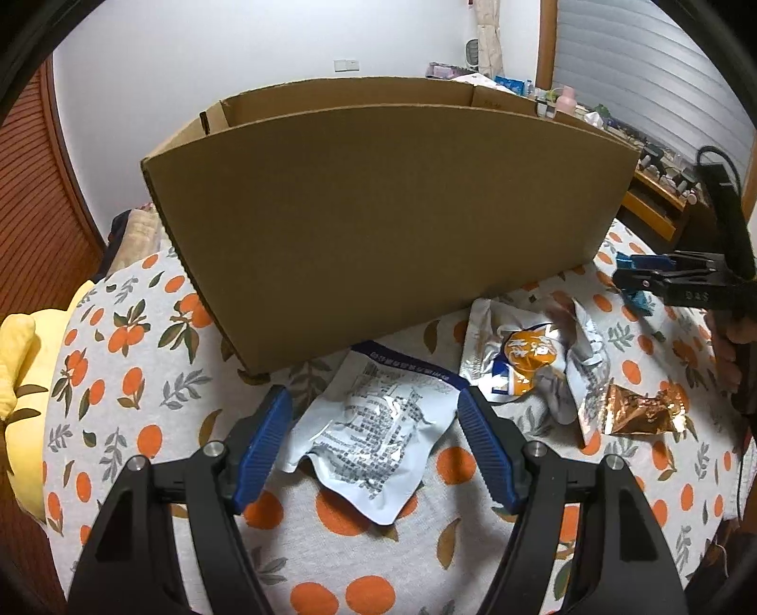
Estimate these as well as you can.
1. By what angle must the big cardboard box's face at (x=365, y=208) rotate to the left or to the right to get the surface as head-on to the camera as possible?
turn it 23 degrees left
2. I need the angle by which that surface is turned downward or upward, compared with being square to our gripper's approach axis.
36 degrees down
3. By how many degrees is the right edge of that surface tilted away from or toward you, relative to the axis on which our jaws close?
22 degrees away
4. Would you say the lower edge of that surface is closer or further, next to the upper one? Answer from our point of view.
further
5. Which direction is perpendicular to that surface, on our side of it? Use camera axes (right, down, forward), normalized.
x=0.38, y=0.72, z=-0.58
